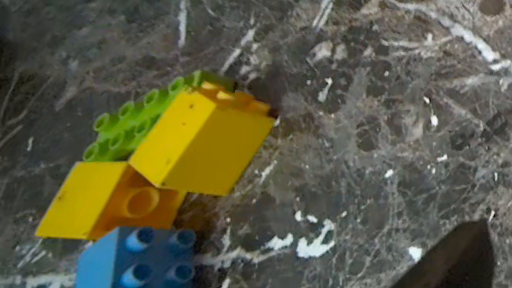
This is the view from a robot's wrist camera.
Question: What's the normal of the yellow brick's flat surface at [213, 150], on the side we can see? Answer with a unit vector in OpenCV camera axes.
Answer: (0.43, 0.37, -0.82)

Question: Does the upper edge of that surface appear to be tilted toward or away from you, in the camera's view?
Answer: Toward me.

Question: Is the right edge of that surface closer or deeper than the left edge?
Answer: Deeper.

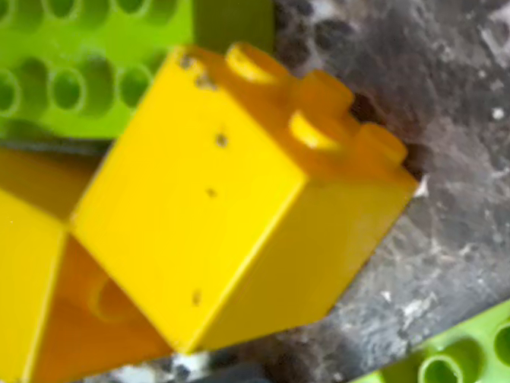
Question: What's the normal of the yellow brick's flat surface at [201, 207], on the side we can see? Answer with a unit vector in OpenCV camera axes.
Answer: (-0.72, -0.01, -0.70)

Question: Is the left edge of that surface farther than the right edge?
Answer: Yes.

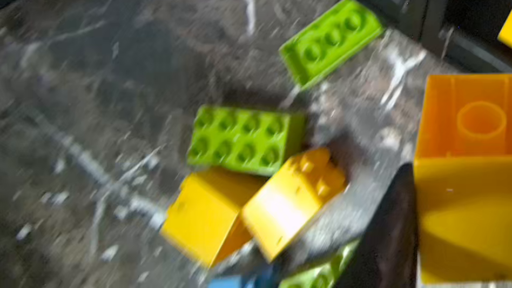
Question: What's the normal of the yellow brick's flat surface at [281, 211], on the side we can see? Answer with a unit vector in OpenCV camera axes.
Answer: (-0.59, 0.14, -0.80)

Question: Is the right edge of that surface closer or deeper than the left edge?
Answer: Closer.

